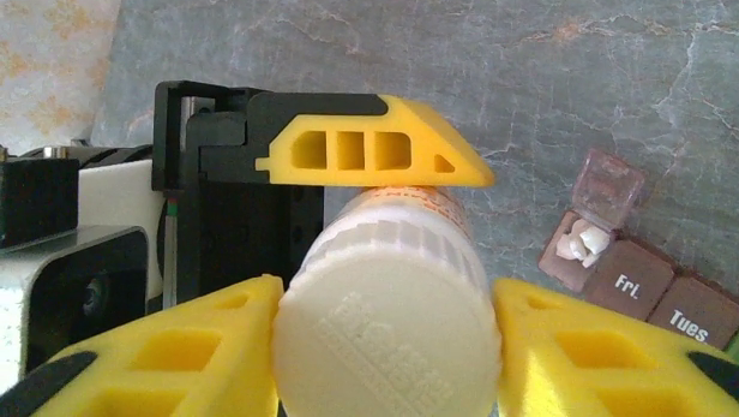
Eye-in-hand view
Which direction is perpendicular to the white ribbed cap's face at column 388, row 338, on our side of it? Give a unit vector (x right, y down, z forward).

(-0.10, 0.19, -0.98)

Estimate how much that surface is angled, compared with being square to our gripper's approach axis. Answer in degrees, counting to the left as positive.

4

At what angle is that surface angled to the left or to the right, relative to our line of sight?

4° to the left

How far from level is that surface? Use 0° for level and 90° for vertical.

34°

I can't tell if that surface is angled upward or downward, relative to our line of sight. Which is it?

Downward

